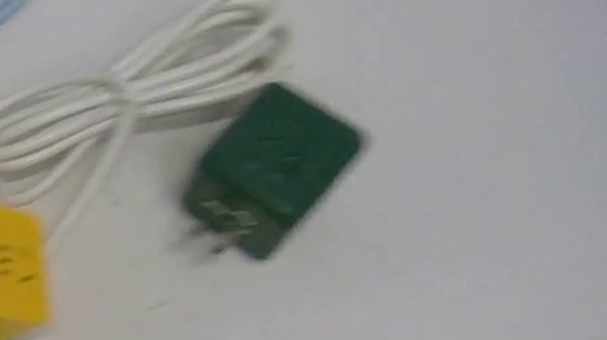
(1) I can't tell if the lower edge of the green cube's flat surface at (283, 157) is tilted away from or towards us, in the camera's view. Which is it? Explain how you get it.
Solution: Normal (right, down, forward): x=0.29, y=-0.42, z=-0.86
Result: Towards us.
